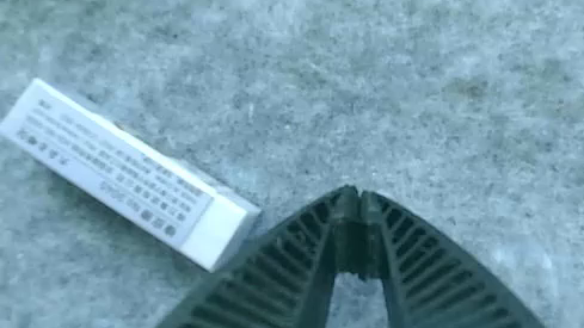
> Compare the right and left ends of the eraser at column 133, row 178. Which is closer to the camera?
right
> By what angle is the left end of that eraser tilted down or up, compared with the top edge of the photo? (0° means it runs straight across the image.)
up by 32 deg
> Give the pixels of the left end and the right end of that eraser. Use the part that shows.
column 12, row 102 and column 240, row 245
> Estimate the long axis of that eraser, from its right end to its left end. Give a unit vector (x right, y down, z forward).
(-0.84, -0.52, 0.18)
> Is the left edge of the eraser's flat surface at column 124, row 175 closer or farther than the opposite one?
farther
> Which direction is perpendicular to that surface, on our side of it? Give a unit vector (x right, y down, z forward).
(-0.18, -0.05, -0.98)
